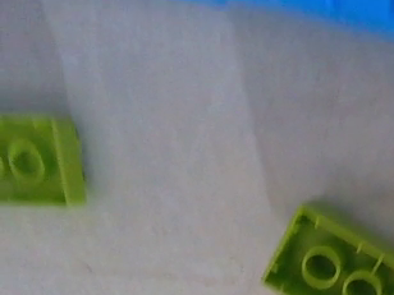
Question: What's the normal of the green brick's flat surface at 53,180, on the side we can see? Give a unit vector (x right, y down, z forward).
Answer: x=-0.44, y=0.02, z=-0.90

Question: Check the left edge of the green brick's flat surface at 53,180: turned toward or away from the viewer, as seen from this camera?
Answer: away

